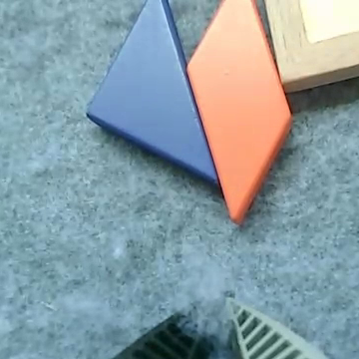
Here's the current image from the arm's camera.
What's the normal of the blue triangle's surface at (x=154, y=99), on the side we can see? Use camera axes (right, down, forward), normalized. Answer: (-0.28, -0.21, -0.94)
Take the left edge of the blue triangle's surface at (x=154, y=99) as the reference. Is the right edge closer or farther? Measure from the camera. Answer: Closer.
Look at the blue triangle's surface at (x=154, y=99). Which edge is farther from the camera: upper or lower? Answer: The upper edge.
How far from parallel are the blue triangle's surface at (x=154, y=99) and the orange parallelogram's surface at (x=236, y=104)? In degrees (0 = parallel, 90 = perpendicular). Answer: 1°.
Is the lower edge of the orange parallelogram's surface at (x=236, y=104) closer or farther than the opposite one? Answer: Closer.
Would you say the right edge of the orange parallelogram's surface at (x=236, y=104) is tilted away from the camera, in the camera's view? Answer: No.
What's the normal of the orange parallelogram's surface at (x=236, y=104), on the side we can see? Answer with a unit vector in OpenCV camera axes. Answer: (-0.26, -0.19, -0.95)
